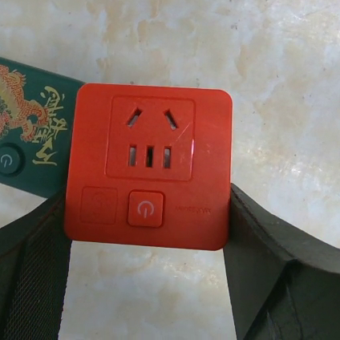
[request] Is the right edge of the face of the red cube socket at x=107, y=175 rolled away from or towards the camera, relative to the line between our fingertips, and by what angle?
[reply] towards the camera by 2 deg
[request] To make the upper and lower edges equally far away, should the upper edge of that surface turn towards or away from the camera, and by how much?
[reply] turn it towards the camera by 6 deg
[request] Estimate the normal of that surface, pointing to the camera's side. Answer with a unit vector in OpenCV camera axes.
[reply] (0.03, -0.12, -0.99)
